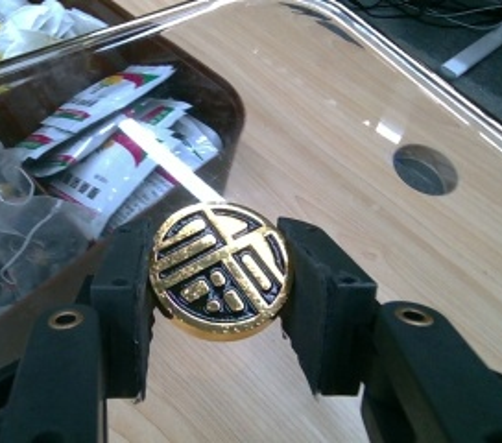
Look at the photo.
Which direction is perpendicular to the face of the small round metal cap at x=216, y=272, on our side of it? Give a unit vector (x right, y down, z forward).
x=0.06, y=-0.46, z=-0.89
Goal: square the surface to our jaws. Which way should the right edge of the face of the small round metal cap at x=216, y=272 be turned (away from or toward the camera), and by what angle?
Turn it 6 degrees away from the camera
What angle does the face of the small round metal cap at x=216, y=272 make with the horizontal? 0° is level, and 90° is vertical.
10 degrees
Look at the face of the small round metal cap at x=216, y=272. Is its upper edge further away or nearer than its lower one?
Further away
